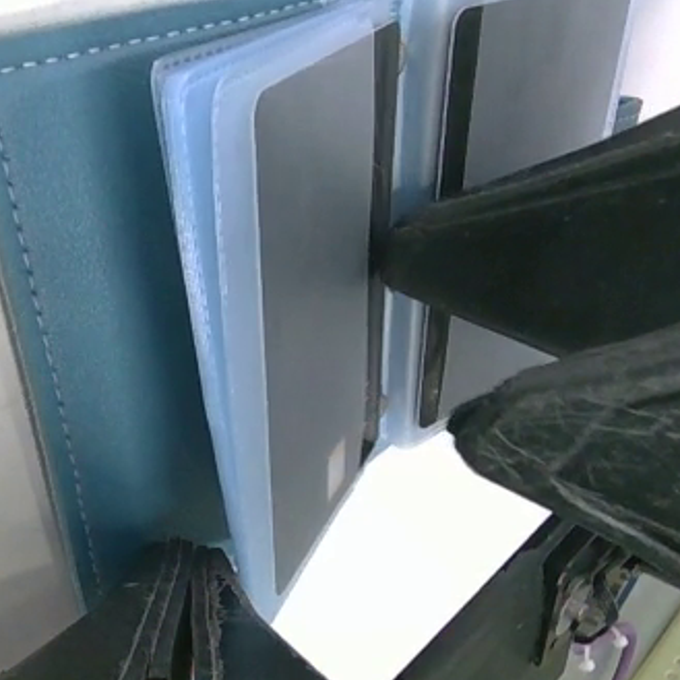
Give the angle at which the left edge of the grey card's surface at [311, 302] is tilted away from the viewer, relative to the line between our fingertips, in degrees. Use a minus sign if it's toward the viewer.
-59
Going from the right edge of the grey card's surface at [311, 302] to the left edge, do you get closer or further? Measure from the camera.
closer
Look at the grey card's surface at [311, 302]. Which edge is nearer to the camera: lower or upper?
upper
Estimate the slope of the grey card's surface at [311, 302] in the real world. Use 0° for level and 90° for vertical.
15 degrees
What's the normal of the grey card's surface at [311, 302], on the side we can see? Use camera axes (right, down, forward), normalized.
(0.91, 0.19, -0.36)
